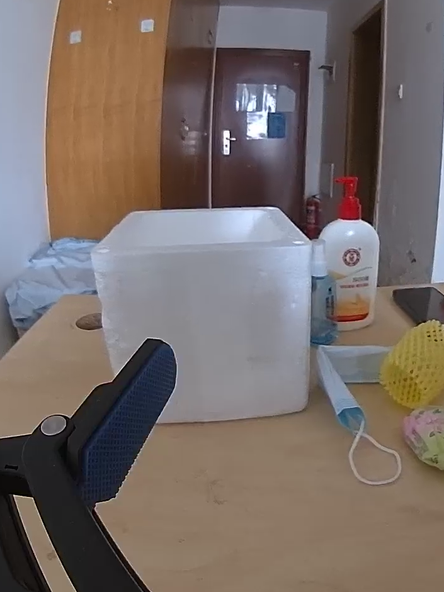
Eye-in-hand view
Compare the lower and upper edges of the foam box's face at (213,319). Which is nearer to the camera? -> Upper.
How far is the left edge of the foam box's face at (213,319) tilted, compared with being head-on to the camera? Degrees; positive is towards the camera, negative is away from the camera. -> 1
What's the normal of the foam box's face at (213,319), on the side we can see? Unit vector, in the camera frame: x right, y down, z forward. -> (0.03, 0.37, -0.93)
